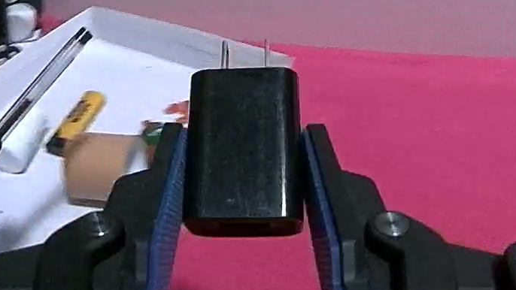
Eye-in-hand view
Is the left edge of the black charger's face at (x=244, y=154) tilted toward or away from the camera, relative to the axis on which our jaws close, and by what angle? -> Away by 6 degrees
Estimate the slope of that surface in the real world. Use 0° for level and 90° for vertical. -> 21 degrees
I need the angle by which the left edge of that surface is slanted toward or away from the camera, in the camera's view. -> Away by 6 degrees
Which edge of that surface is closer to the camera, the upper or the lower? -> Lower
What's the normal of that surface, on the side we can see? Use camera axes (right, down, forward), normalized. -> (-0.08, -0.38, -0.92)
